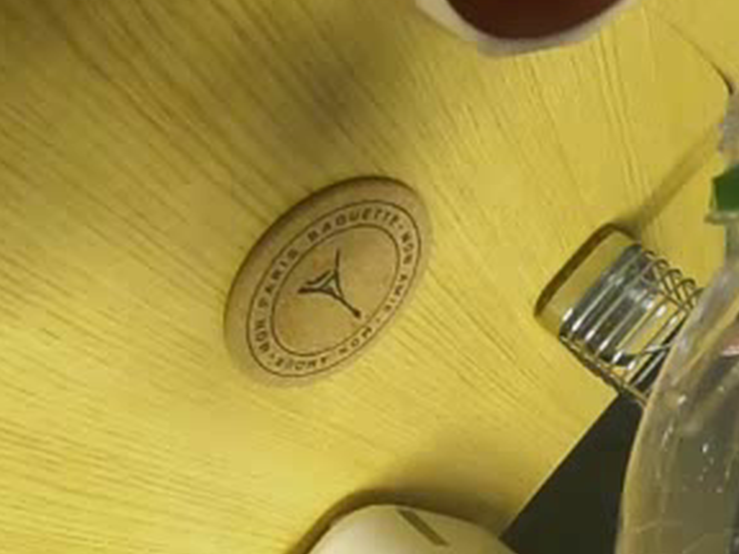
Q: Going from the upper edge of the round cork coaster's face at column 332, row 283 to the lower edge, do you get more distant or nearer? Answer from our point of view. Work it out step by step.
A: Normal (right, down, forward): x=0.65, y=0.42, z=-0.63
Result: More distant.
